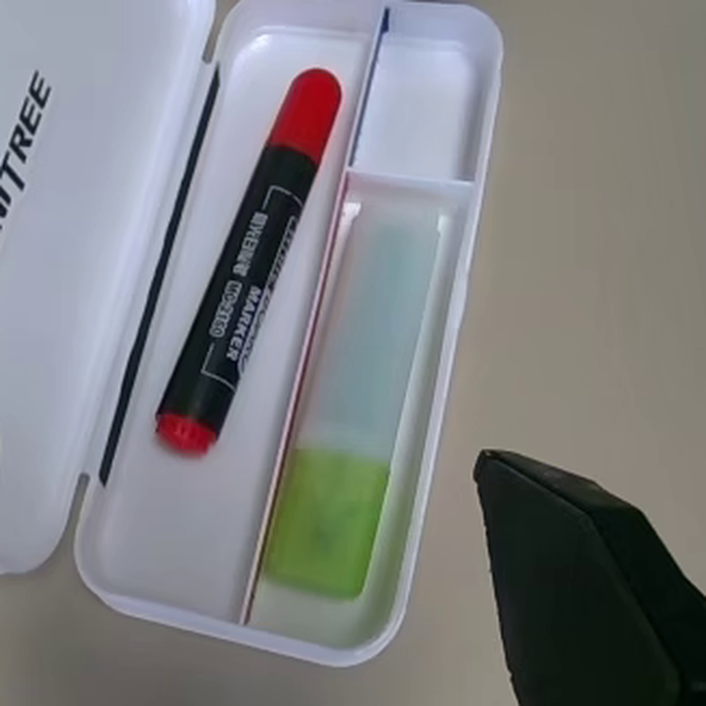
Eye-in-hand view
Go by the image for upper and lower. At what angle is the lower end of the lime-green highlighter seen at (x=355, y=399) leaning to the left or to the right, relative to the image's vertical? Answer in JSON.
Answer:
{"direction": "left", "degrees": 13}
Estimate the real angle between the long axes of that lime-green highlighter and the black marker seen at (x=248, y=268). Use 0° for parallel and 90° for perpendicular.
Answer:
7°
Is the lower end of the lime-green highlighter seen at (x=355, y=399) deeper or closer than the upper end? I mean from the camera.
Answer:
closer
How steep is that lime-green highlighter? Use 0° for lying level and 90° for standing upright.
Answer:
6°
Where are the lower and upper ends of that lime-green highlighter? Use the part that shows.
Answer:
(x=309, y=590) and (x=403, y=200)
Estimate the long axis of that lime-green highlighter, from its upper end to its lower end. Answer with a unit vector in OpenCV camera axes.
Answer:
x=-0.20, y=0.85, z=-0.50
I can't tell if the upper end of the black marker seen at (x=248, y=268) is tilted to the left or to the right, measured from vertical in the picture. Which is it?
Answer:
right
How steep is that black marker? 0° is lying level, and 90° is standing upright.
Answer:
1°
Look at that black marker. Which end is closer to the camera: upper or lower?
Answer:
the lower end
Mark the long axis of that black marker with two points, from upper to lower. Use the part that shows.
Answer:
(x=327, y=71) and (x=176, y=449)
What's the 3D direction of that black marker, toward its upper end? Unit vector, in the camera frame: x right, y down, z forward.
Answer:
x=0.29, y=-0.86, z=0.41
